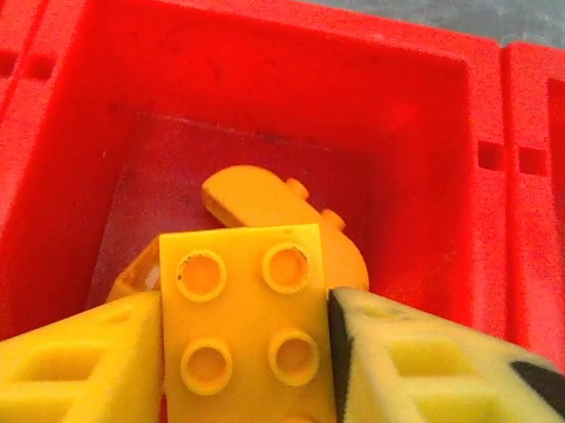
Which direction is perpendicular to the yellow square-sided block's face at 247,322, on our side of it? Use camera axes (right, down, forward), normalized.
[0.11, -0.07, -0.99]
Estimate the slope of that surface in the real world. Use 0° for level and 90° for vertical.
8°
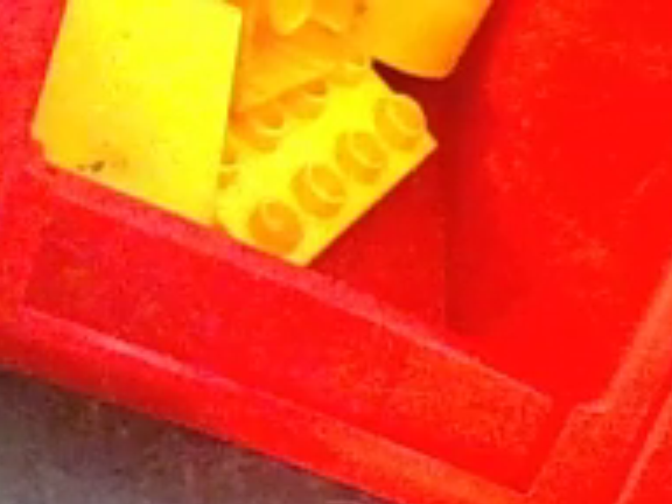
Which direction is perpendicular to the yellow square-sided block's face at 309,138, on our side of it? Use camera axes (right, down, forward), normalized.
[0.53, -0.53, -0.66]
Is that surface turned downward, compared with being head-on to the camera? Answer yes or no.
No
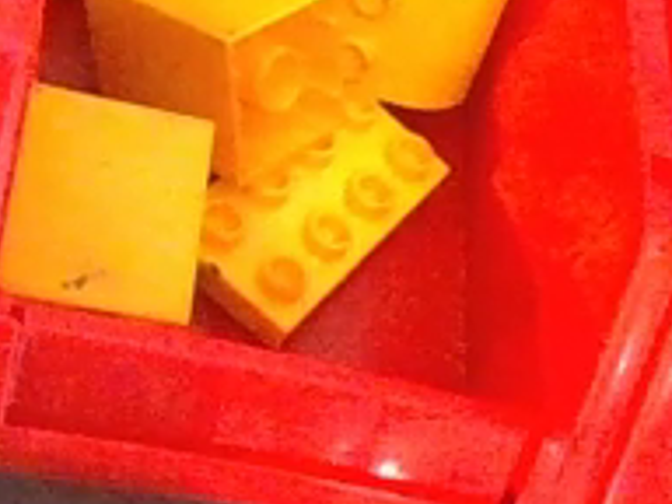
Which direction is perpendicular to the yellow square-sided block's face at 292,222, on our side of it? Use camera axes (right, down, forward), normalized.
[0.37, -0.51, -0.77]
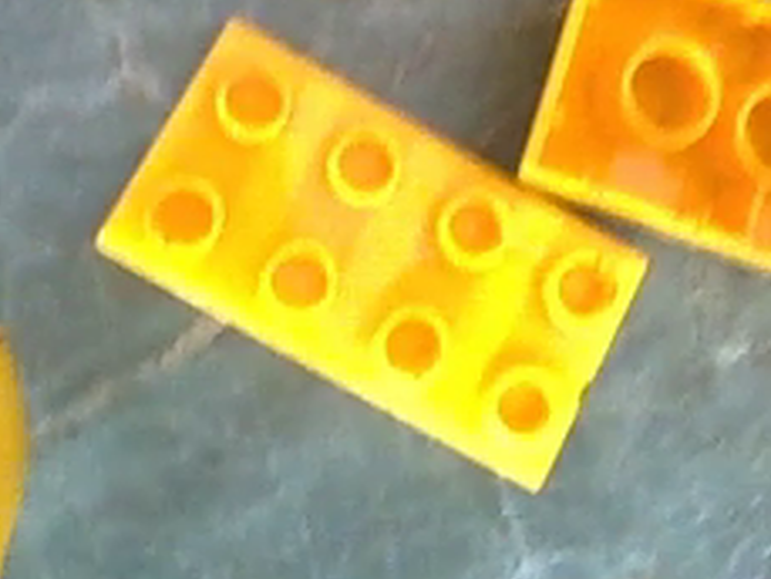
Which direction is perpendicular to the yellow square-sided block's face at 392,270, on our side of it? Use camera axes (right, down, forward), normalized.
[0.17, 0.04, -0.98]
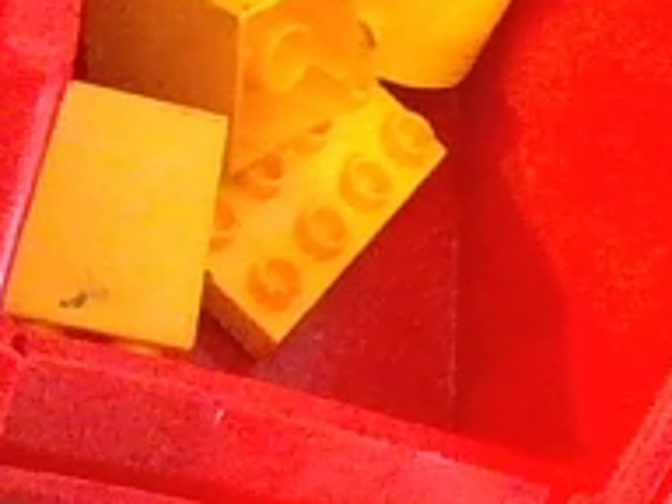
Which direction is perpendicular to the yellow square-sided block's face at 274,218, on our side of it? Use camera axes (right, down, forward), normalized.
[0.49, -0.41, -0.77]
